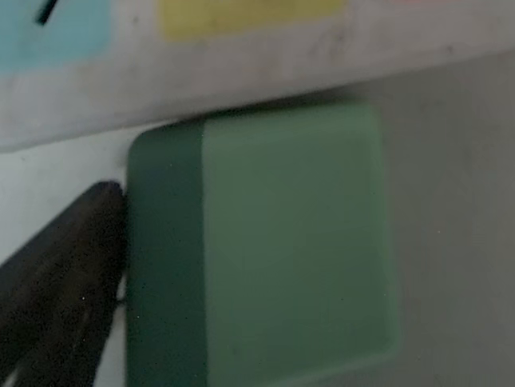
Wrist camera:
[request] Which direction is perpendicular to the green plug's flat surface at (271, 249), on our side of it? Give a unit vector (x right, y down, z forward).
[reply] [-0.04, 0.11, -0.99]
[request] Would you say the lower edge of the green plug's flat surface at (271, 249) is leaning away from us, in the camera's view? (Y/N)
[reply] Y
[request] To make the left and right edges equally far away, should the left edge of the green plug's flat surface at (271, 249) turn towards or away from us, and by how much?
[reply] Turn it 1 deg towards us.
